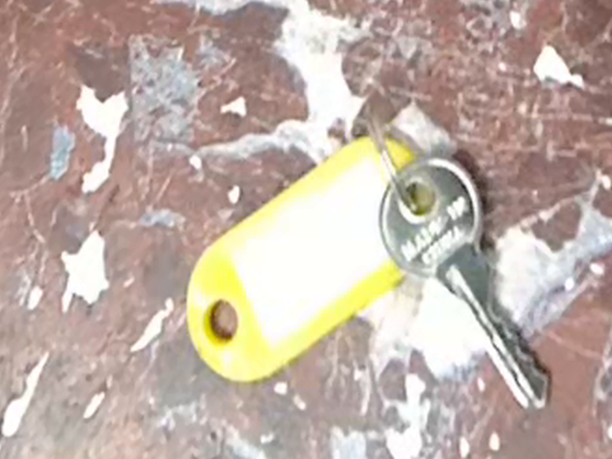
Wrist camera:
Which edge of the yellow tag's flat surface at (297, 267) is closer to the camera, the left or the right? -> The right edge.
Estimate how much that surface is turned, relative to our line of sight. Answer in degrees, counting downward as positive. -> 7
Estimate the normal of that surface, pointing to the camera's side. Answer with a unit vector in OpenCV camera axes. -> (-0.37, 0.10, -0.92)
